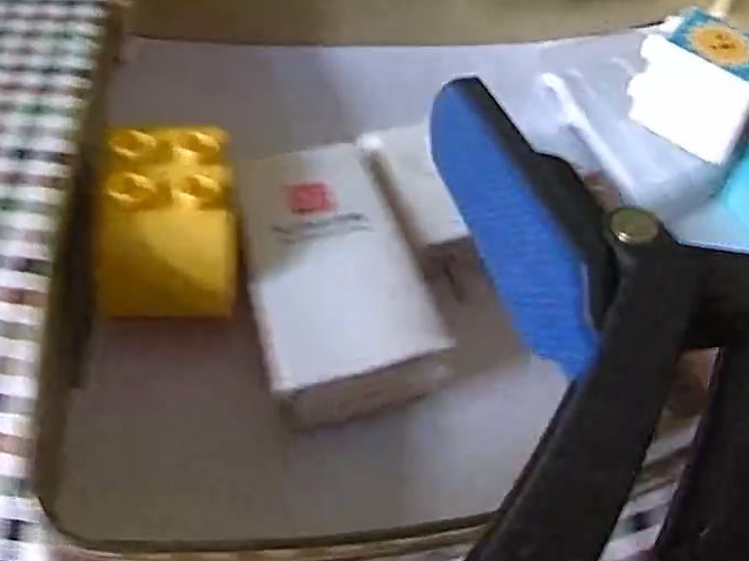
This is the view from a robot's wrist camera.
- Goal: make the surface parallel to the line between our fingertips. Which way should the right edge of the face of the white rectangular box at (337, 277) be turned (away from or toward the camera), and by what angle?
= turn it away from the camera by 2 degrees
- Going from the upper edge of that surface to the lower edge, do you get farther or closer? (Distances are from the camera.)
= closer
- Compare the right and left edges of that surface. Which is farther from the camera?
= the right edge
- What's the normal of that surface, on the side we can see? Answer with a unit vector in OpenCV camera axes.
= [0.16, -0.57, -0.81]
